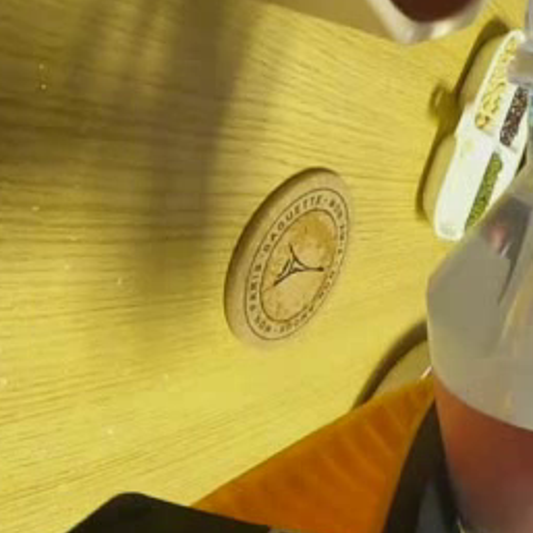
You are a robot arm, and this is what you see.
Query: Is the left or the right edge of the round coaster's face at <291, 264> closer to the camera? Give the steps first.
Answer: Normal (right, down, forward): (0.76, 0.32, -0.57)
Result: Left.
